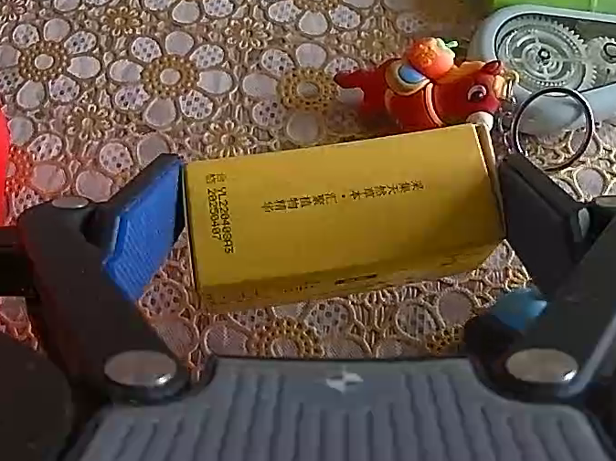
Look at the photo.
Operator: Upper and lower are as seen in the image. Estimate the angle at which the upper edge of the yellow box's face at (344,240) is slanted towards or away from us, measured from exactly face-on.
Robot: Away from us by 12°.
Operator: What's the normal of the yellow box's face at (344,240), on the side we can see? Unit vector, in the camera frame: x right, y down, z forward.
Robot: x=0.03, y=-0.23, z=-0.97
